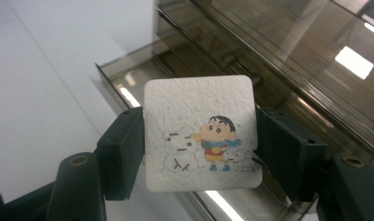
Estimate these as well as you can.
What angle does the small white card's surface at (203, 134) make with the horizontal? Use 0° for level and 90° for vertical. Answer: 25°
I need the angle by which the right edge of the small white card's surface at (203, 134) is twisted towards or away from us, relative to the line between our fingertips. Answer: towards by 1°
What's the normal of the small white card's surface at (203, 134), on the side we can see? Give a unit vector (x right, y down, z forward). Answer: (0.01, -0.13, -0.99)
